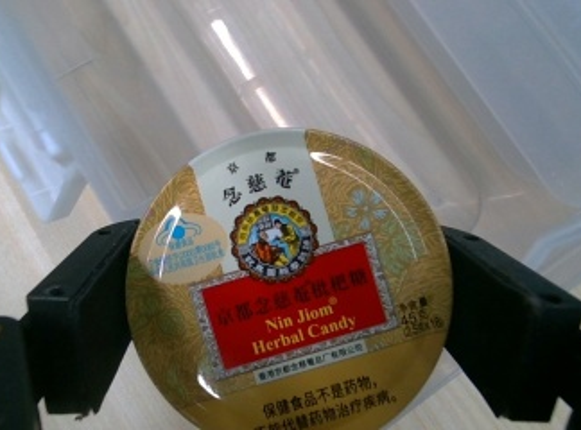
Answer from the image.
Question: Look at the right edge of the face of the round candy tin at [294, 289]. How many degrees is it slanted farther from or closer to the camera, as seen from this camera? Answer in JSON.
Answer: {"direction": "farther", "degrees": 7}

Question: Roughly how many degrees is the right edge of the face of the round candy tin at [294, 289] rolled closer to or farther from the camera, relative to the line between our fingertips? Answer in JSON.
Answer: {"direction": "closer", "degrees": 1}

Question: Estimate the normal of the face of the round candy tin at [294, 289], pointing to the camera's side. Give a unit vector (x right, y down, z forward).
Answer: (0.12, -0.02, -0.99)

